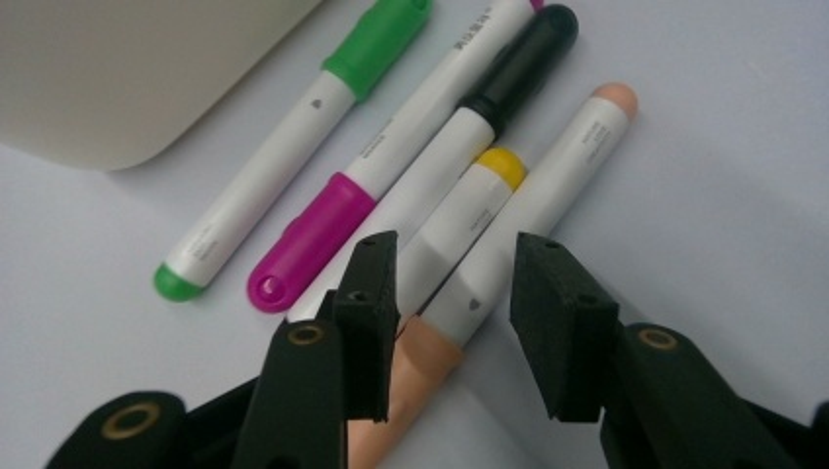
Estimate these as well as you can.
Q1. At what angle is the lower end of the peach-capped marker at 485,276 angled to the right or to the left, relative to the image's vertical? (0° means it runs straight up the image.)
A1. Left by 35 degrees

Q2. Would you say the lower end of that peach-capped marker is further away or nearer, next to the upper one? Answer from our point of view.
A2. Nearer

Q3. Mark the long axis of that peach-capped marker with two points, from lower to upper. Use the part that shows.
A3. 350,466 and 621,83

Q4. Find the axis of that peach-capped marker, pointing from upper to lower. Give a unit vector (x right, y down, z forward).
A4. (-0.59, 0.80, -0.13)

